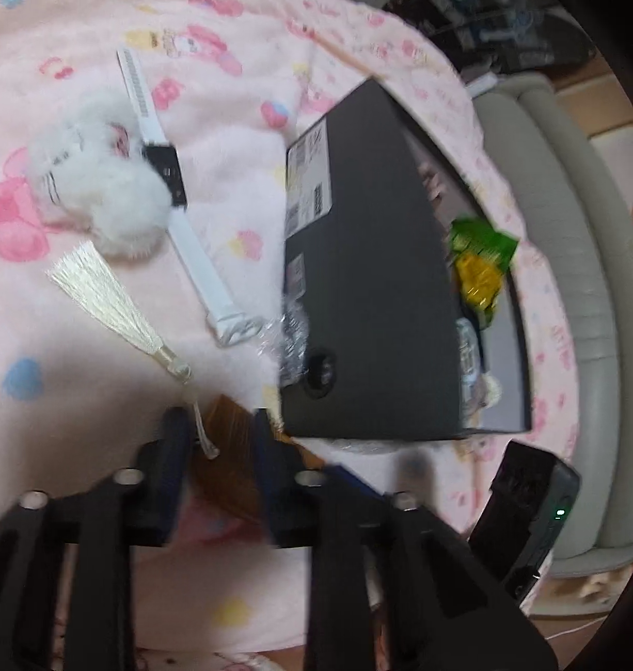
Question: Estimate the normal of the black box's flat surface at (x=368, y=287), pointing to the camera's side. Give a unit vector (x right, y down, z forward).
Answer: (-0.65, -0.25, -0.72)

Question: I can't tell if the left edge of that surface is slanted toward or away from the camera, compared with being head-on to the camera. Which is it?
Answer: Away from the camera

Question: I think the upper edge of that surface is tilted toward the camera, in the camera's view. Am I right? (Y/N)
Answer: N

